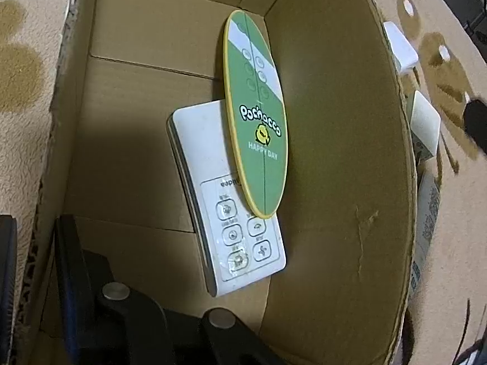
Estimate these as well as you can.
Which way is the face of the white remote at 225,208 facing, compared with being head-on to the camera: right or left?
right
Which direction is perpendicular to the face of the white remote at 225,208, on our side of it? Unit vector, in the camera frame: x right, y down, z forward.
x=0.42, y=-0.17, z=-0.89
